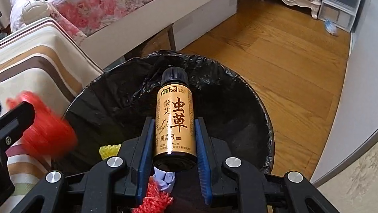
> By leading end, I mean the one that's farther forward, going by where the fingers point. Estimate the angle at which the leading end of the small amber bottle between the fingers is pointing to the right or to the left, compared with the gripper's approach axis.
0 deg
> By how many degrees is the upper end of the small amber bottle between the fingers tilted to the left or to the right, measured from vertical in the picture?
0 deg
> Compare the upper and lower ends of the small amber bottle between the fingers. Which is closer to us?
the lower end
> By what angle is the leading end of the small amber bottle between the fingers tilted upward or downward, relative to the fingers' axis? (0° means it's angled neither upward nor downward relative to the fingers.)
upward by 27 deg
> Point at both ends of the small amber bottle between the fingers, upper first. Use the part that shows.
[175, 66] and [174, 171]
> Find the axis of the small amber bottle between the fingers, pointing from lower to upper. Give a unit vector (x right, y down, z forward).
x=-0.04, y=-0.78, z=0.63
